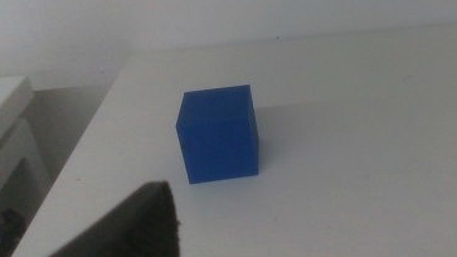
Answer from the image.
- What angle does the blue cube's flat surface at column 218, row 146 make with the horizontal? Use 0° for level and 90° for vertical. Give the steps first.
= Normal (right, down, forward): x=-0.04, y=0.56, z=-0.83
Up: x=-0.18, y=-0.85, z=-0.50
Result: 87 degrees
